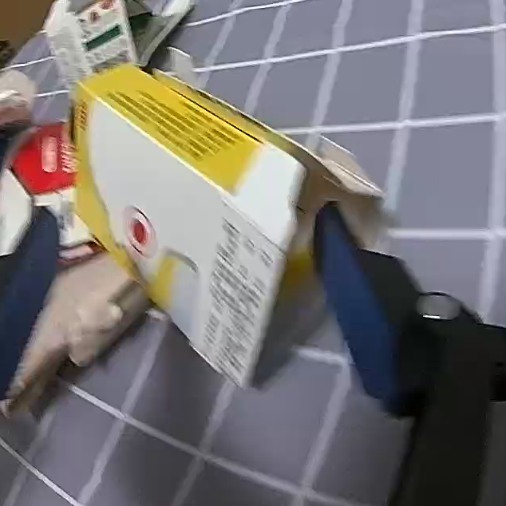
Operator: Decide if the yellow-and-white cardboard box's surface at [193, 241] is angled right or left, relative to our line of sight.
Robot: Left.
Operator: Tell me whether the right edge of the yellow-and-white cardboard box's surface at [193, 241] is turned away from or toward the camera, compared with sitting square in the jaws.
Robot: Toward.
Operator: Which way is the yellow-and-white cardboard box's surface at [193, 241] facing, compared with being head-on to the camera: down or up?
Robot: Down.
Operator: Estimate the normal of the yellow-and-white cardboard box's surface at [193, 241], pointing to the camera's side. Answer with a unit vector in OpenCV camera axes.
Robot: [-0.71, 0.34, -0.62]
